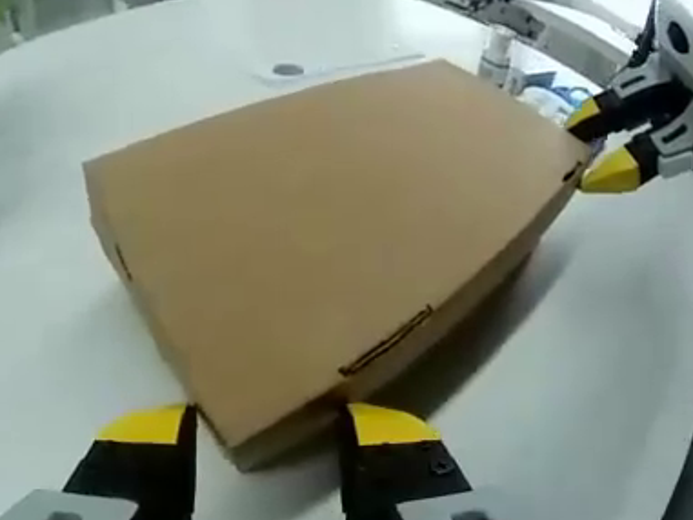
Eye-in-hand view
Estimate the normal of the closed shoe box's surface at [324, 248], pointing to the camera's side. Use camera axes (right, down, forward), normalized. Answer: (0.16, -0.61, -0.77)
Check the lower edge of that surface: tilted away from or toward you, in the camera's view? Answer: Toward me.
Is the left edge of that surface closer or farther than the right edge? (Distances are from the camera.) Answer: Closer.
